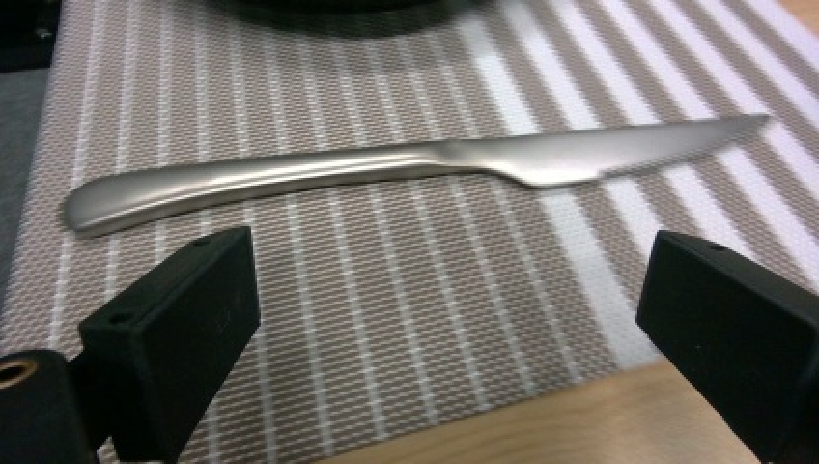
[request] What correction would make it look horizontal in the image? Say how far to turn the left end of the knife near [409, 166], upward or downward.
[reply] turn it upward by 5°
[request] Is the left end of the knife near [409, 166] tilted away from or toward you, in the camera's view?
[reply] toward me
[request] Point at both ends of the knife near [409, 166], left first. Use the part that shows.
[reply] [59, 194] and [767, 138]
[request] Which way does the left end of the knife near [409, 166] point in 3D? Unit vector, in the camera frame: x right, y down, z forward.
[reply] x=-0.99, y=0.09, z=-0.10
